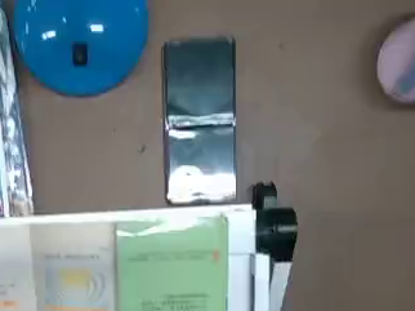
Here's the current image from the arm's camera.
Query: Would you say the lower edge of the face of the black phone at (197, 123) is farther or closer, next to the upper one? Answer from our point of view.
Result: Closer
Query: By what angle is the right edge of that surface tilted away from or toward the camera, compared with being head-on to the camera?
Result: Away from the camera by 8 degrees
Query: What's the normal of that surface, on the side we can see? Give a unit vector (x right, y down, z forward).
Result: [0.16, -0.10, -0.98]
